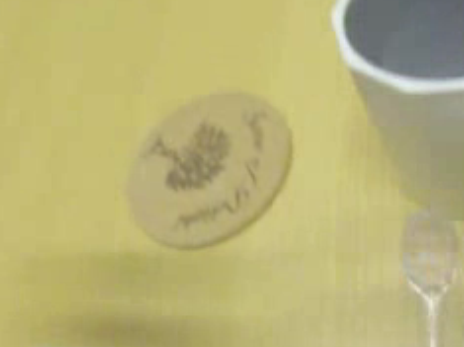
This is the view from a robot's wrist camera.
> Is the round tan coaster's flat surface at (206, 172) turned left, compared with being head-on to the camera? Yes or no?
Yes.
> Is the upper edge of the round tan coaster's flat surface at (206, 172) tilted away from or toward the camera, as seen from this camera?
Away.
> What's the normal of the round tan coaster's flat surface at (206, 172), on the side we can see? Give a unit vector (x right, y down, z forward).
[-0.42, -0.47, -0.77]
